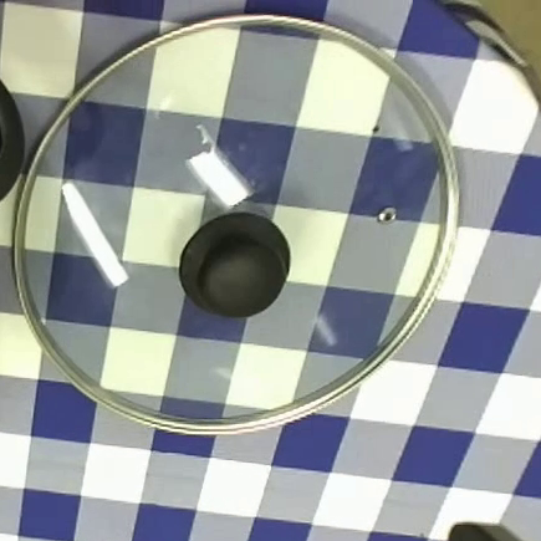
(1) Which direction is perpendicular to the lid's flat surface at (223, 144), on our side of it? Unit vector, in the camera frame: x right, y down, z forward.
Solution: (0.17, 0.39, -0.91)
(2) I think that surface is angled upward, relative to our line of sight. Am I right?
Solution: nope
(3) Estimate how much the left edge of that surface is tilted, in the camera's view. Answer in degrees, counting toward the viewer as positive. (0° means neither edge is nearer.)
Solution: 7
